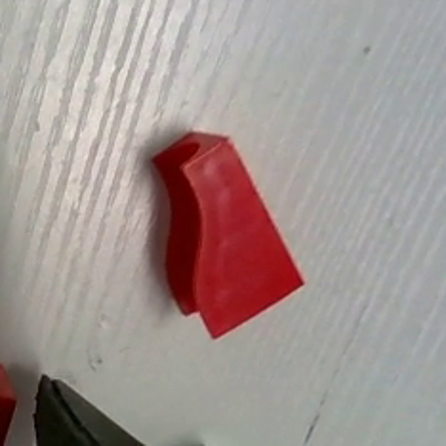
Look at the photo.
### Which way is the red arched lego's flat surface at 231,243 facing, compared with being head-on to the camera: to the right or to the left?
To the right

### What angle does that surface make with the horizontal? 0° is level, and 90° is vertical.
0 deg

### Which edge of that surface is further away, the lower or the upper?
The lower edge

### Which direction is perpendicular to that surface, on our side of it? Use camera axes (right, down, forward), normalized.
[0.40, 0.19, -0.90]

